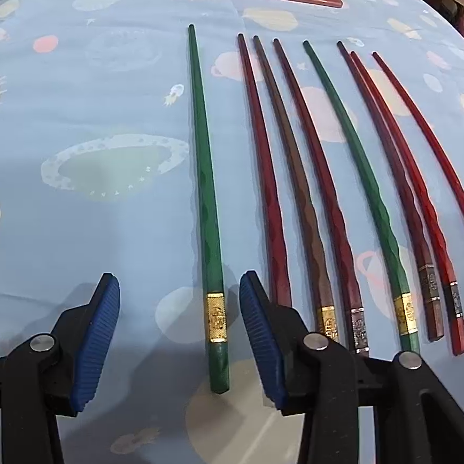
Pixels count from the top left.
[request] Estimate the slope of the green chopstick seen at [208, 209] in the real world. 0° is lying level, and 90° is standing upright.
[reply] 0 deg
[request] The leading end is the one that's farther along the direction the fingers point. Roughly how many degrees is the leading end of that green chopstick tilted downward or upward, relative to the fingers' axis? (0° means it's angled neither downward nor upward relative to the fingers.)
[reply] 43 deg up
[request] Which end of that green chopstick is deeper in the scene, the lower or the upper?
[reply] upper
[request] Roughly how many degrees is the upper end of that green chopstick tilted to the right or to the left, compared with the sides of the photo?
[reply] 4 deg left
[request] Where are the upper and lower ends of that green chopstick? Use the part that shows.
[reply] [190, 24] and [219, 393]
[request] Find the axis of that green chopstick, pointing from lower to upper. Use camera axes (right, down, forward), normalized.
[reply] x=-0.10, y=-0.91, z=0.41
